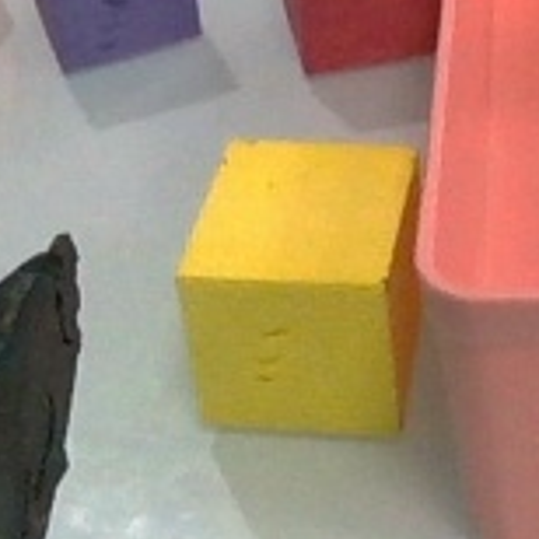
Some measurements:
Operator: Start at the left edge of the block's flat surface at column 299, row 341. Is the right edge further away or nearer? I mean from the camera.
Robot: nearer
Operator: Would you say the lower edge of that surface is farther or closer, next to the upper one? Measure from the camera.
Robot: farther
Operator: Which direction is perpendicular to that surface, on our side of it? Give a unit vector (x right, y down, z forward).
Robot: x=-0.23, y=0.68, z=-0.70
